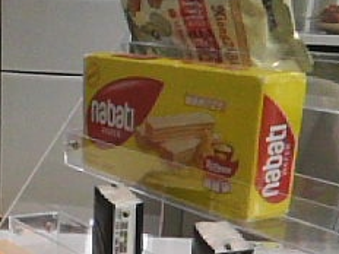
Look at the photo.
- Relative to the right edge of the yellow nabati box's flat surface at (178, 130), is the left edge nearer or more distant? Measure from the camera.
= more distant
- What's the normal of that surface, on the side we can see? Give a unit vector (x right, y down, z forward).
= (-0.77, 0.06, -0.63)
